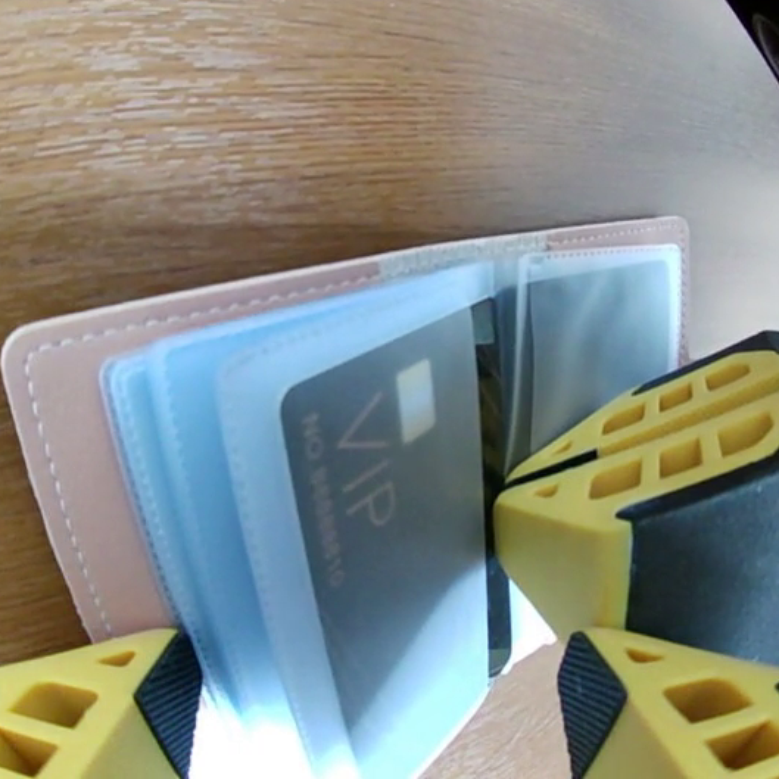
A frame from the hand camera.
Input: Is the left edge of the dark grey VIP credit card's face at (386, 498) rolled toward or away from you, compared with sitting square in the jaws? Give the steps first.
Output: Normal (right, down, forward): x=0.69, y=0.16, z=-0.71
Line between the fingertips: x=1.00, y=0.00, z=0.01
Result: Toward.
